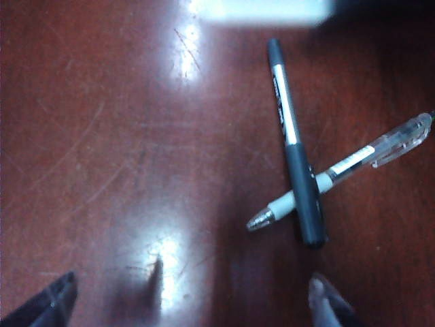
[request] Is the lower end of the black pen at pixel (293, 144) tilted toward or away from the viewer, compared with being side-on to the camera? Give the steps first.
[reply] Ends: lower (317, 248); upper (270, 39)
Axis, upper to lower (right, down, forward): x=0.11, y=0.92, z=-0.37
Result: Toward the viewer
